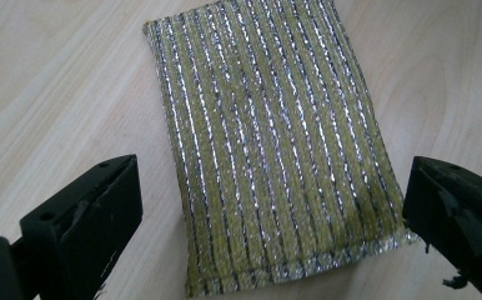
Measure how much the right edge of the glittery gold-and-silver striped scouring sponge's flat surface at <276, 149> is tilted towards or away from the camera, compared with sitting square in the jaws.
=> Towards the camera by 2°.
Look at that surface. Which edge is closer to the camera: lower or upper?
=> The lower edge.
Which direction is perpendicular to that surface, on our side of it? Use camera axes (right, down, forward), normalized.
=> (-0.06, -0.23, -0.97)
